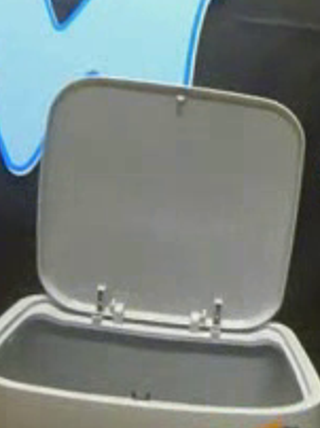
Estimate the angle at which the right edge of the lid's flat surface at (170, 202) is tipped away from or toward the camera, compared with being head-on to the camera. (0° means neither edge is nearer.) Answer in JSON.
{"direction": "toward", "degrees": 2}
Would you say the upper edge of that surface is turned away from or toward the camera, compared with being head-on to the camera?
toward
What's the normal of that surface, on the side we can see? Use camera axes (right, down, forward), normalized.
x=-0.04, y=0.31, z=-0.95
